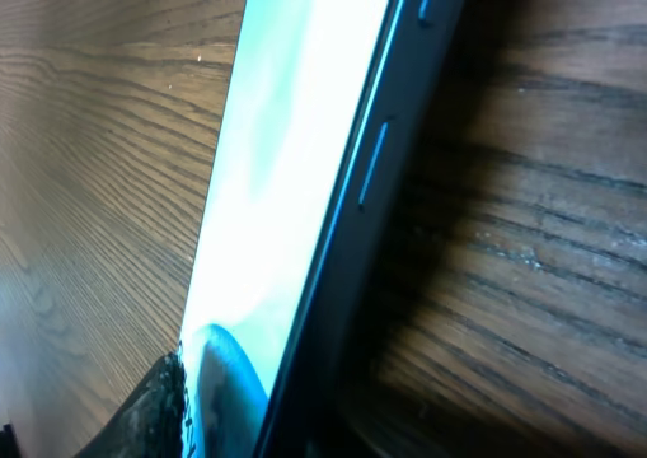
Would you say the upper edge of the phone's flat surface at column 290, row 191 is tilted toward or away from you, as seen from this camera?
away

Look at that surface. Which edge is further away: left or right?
left

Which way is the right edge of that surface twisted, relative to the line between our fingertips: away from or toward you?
toward

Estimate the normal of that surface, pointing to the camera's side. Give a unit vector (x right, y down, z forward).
(-0.74, -0.10, -0.66)

